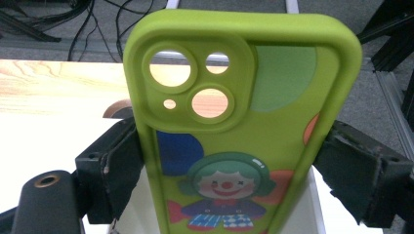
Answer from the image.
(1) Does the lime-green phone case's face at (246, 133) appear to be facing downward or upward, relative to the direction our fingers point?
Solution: Down
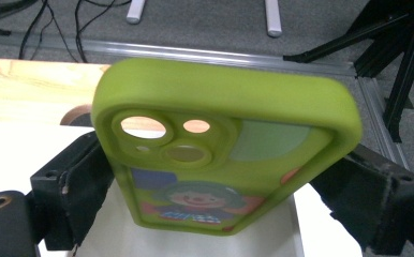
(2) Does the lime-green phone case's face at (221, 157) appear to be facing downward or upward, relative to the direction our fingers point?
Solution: Down
